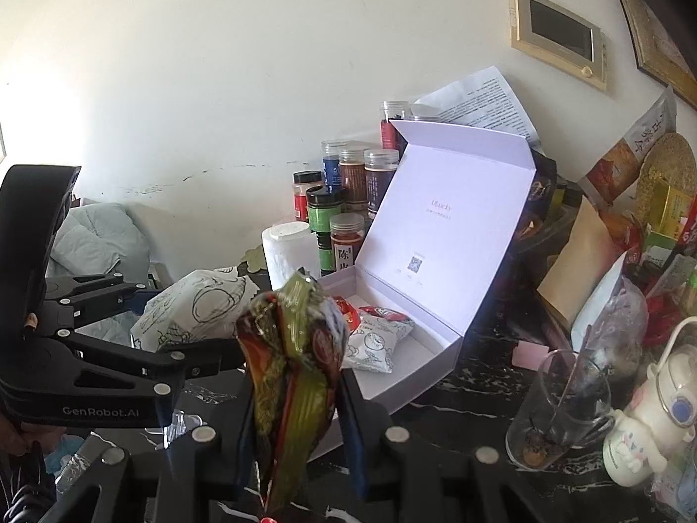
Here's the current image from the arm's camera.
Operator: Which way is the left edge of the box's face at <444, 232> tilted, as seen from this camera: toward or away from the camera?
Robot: away
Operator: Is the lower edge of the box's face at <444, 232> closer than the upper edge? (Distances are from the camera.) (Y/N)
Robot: Y
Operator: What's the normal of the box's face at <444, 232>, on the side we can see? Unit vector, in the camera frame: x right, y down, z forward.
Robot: [-0.70, -0.24, -0.67]
